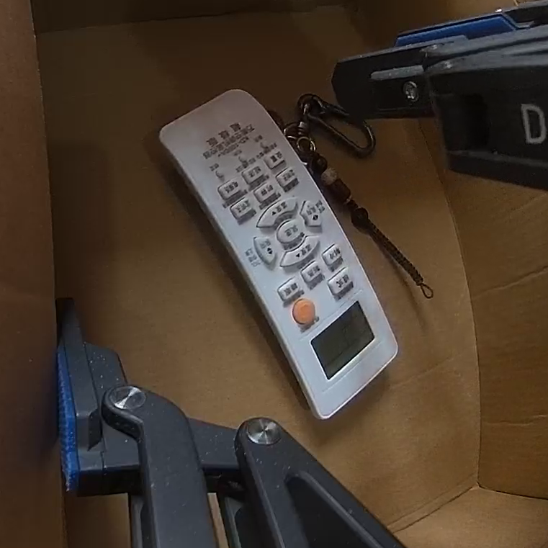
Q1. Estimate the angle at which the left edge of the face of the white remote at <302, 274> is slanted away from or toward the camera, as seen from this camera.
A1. Toward the camera by 28°

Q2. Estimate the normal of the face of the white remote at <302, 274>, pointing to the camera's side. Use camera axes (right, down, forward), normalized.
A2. x=0.41, y=-0.09, z=-0.91

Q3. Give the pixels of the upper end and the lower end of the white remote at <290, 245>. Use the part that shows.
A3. <198, 100> and <361, 398>

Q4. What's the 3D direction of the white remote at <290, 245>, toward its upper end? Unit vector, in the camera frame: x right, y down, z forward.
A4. x=-0.50, y=-0.85, z=-0.15

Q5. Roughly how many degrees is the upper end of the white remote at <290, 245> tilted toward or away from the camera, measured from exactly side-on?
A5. Toward the camera by 7°

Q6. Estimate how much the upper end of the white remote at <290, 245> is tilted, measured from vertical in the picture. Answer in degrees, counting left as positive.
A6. 29

